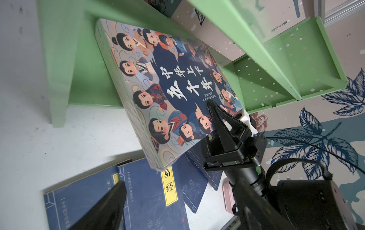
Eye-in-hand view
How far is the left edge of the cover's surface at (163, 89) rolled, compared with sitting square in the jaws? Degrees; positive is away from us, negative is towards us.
-35

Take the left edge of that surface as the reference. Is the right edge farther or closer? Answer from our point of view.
Farther.

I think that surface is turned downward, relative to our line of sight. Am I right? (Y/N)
N

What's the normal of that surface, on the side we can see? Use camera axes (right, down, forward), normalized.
[0.59, -0.38, -0.71]

